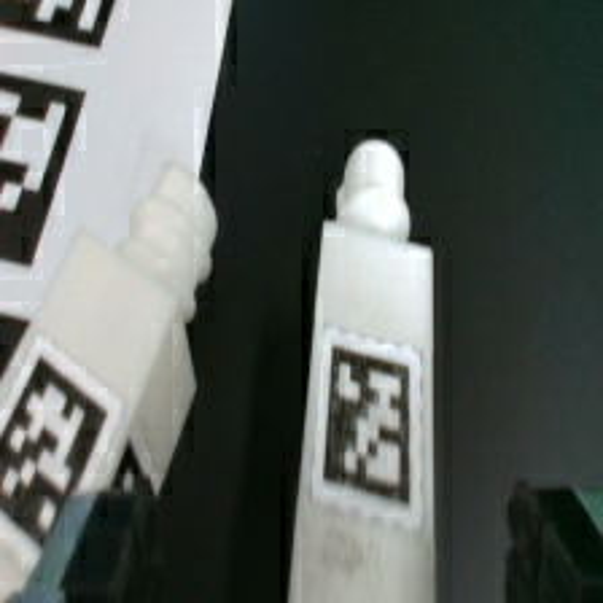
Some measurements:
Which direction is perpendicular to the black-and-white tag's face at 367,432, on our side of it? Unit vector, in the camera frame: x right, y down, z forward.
[0.05, -0.54, -0.84]
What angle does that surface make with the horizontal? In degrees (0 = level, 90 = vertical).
1°
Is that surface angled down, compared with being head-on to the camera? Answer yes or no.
No
